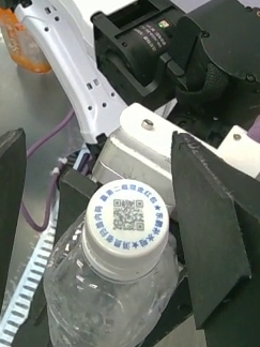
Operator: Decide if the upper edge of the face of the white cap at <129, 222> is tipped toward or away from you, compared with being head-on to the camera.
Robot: away from me
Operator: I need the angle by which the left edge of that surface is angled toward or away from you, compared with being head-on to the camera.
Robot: 4° toward me
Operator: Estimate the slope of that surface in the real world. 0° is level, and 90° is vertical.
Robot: 7°
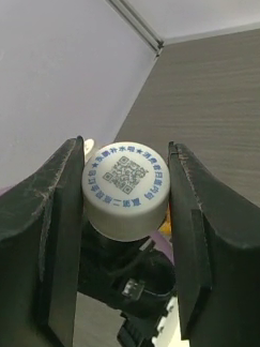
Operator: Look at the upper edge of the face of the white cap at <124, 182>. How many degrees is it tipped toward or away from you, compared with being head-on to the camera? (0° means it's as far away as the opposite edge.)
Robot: 35° away from me
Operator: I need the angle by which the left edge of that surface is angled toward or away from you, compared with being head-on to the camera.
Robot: 1° toward me
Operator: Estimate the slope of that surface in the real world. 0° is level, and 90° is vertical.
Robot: 41°
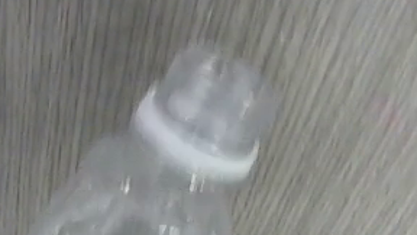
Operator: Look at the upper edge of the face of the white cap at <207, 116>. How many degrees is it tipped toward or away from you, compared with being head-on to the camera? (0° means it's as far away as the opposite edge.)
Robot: 28° toward me
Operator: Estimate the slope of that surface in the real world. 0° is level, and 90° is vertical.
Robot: 7°
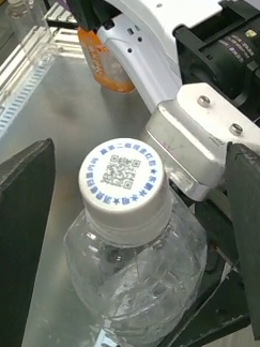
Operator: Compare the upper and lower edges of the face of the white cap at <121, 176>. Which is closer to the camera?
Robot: the lower edge
